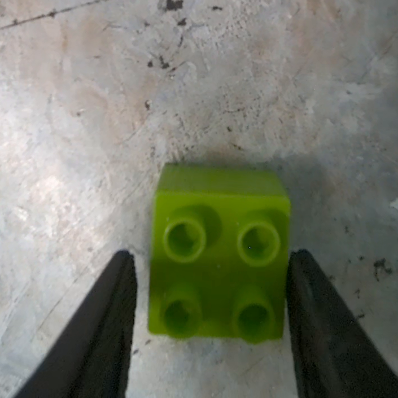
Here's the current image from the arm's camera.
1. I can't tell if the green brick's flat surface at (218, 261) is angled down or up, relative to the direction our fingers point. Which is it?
Up.
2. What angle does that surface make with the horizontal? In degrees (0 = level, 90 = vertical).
4°.
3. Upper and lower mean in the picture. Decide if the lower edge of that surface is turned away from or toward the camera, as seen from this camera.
Away from the camera.
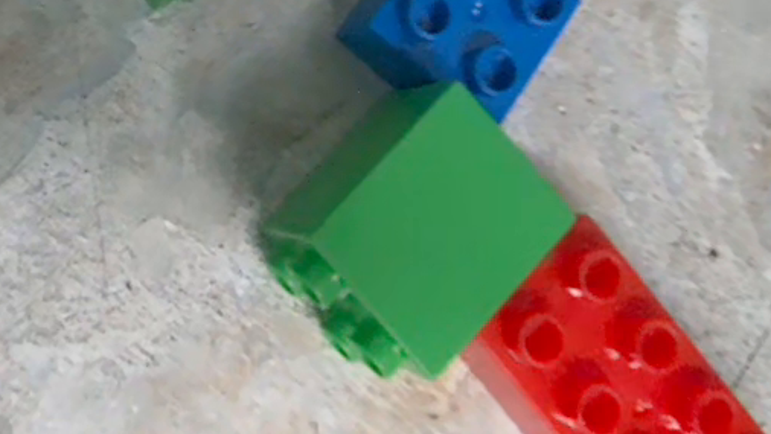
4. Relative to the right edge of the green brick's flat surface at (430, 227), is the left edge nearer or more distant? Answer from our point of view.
Nearer.
